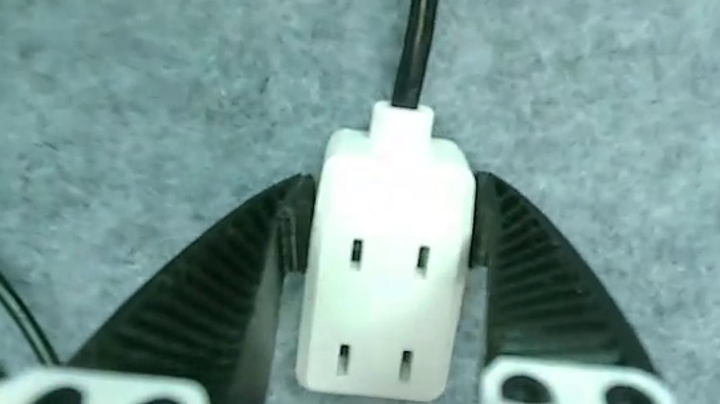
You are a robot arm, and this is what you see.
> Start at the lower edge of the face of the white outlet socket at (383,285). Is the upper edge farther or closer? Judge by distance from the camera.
Closer.
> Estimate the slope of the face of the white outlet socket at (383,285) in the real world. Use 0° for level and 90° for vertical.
8°.
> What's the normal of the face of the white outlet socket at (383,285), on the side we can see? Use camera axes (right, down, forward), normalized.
x=-0.05, y=0.33, z=-0.94
